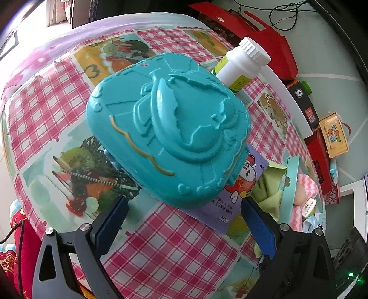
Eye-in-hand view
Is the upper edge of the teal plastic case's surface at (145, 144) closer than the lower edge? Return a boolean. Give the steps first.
Normal (right, down, forward): x=0.32, y=-0.27, z=-0.91
Result: false
